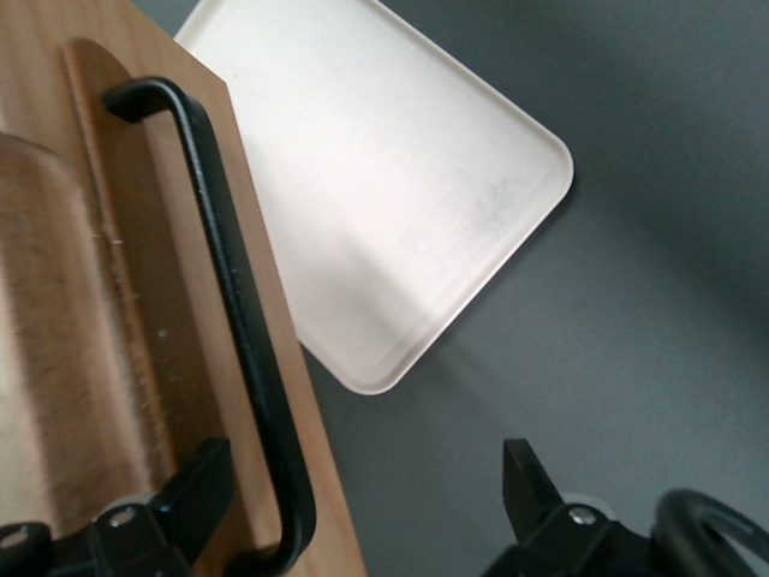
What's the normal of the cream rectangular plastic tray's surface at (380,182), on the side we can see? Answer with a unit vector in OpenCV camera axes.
[-0.23, -0.01, -0.97]
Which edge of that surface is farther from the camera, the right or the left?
left
